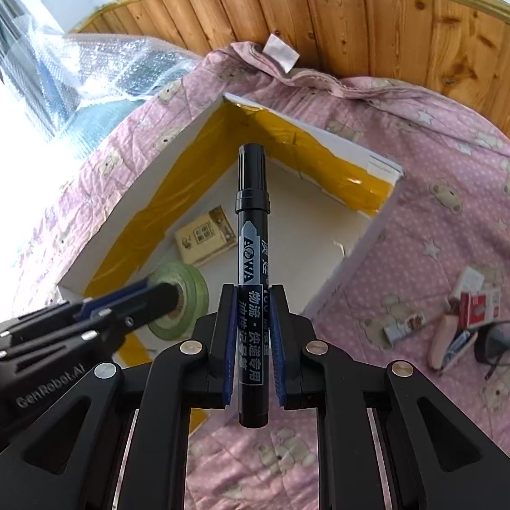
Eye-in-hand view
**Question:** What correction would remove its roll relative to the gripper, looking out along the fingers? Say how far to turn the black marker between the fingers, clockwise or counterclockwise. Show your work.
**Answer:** Ends: upper <253, 143>; lower <252, 428>
Axis, lower to upper (right, down, forward): (0.00, -0.98, 0.19)
Fingers: (-0.02, -0.37, 0.93)
Result: 0°.

